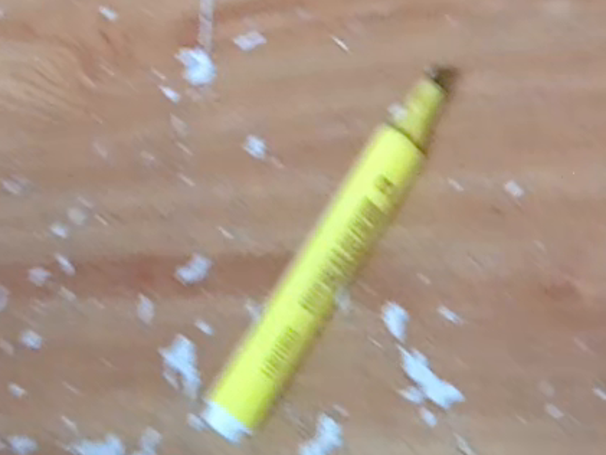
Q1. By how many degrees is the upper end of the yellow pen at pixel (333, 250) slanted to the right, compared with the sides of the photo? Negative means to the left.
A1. 32

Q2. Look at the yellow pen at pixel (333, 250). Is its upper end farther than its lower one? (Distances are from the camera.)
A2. yes

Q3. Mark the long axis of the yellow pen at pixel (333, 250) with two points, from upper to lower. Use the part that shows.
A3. (448, 66) and (219, 433)

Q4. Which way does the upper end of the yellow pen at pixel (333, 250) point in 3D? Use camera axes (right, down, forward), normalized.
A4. (0.55, -0.82, 0.18)

